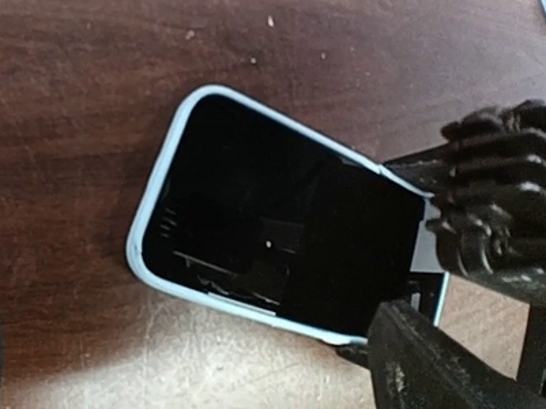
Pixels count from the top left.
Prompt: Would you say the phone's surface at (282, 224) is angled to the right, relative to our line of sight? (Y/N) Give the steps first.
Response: Normal (right, down, forward): (0.50, -0.03, -0.87)
Result: Y

